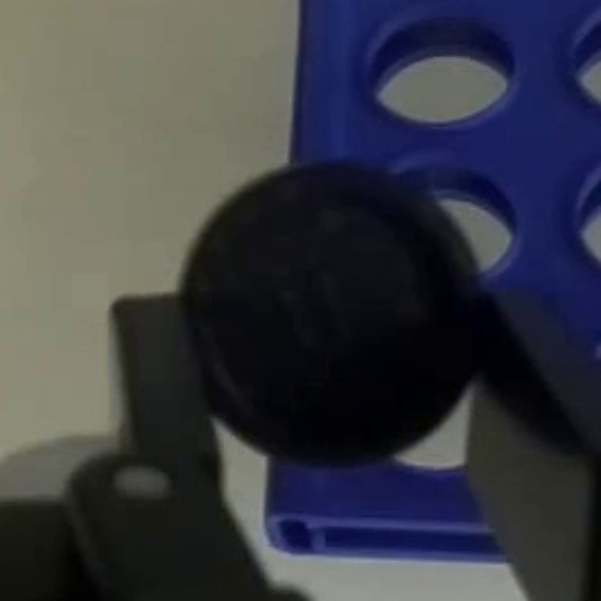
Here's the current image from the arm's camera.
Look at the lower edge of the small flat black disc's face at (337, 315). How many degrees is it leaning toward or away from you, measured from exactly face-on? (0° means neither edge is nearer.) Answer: 0°
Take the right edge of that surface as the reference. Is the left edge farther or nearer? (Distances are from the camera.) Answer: Nearer
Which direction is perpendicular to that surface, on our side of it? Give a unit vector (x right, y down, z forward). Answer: [0.15, -0.01, -0.99]
